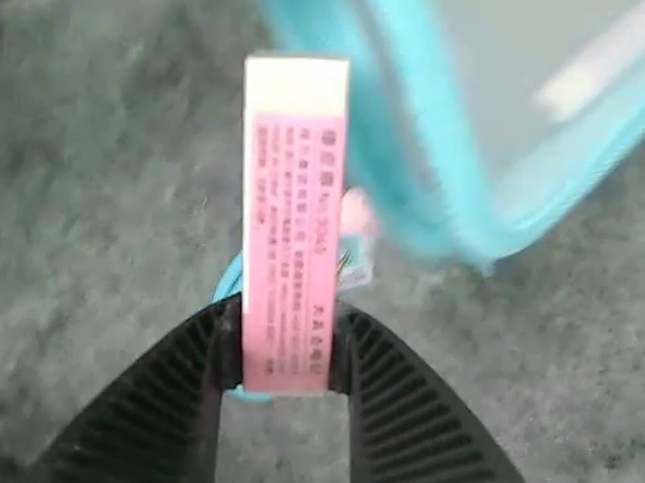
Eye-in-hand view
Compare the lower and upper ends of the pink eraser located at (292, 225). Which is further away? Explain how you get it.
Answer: Ends: upper (299, 56); lower (285, 394)
Axis, lower to upper (right, down, forward): x=0.06, y=-0.91, z=-0.40
Result: lower
